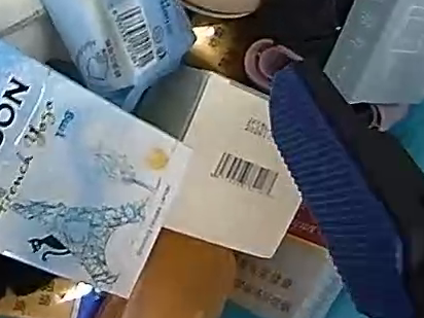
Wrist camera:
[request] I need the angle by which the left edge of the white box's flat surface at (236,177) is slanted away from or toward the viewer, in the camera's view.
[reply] 27 degrees toward.
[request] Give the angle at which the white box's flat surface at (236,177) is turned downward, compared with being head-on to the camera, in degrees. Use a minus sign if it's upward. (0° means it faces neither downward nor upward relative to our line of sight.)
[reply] 15
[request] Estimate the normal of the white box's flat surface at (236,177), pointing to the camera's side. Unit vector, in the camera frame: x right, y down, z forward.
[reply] x=0.41, y=0.20, z=-0.89
